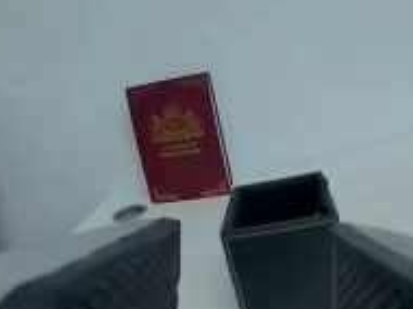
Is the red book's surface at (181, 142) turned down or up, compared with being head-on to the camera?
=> down
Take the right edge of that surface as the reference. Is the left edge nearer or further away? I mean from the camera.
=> further away
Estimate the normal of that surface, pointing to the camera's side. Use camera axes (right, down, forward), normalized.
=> (-0.22, 0.29, -0.93)
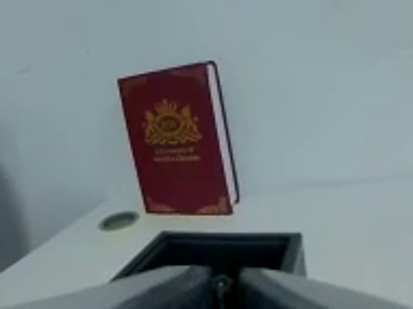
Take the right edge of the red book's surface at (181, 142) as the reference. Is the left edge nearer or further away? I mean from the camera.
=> further away
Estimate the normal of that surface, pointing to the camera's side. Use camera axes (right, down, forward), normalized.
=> (-0.41, 0.28, -0.87)
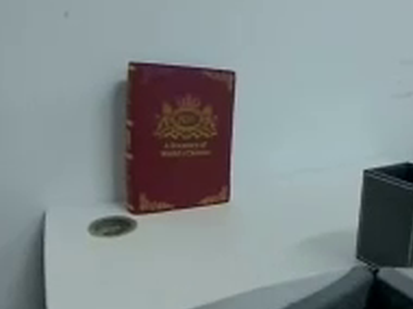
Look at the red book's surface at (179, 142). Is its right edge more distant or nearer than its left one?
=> more distant
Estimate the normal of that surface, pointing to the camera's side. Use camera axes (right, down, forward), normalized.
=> (0.30, 0.20, -0.93)
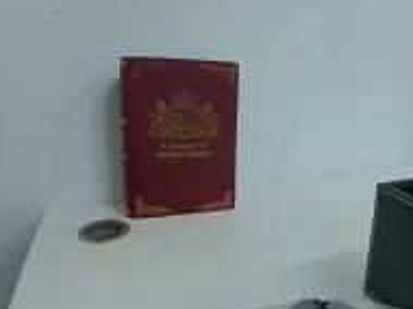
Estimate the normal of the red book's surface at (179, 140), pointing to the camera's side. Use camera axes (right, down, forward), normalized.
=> (0.16, 0.21, -0.96)
